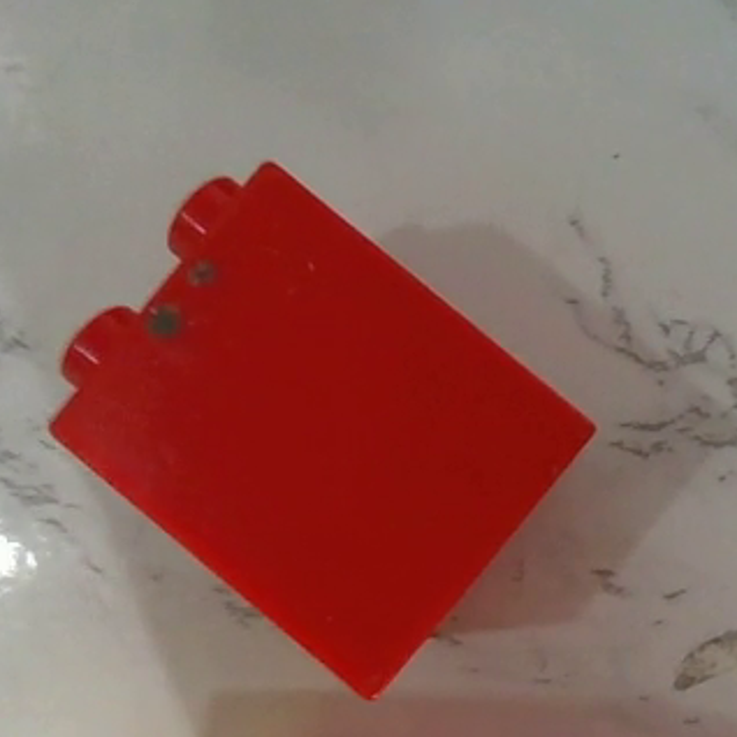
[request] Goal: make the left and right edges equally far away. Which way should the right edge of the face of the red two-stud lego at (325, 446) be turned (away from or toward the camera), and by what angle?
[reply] Turn it 12° away from the camera.
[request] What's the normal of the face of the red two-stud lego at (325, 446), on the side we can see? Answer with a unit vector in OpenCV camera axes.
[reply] [-0.16, -0.13, -0.98]
